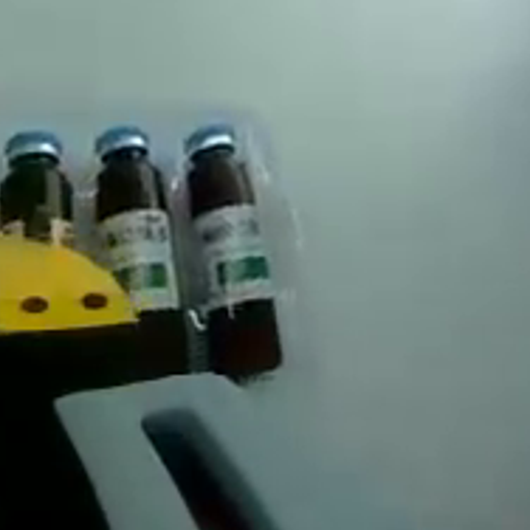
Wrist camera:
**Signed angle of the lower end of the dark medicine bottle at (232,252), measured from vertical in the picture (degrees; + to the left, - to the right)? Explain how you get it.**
Ends: lower (253,377); upper (204,128)
Result: -11

